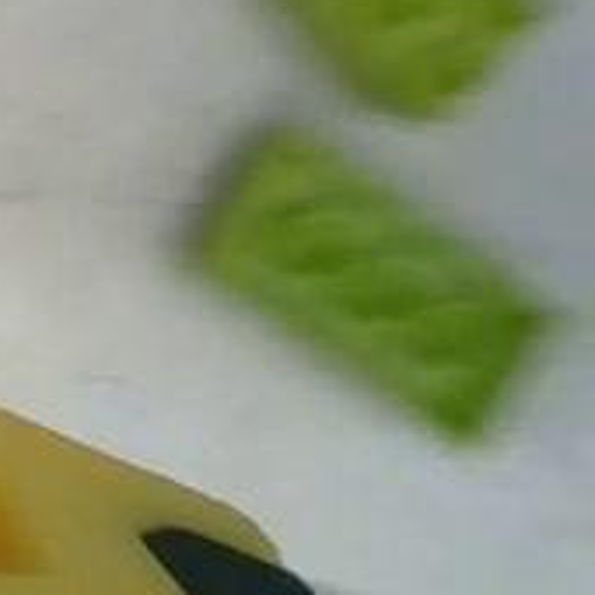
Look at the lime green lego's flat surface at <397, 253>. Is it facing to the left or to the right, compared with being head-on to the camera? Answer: right
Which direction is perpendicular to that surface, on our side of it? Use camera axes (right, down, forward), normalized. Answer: [0.57, 0.31, -0.76]
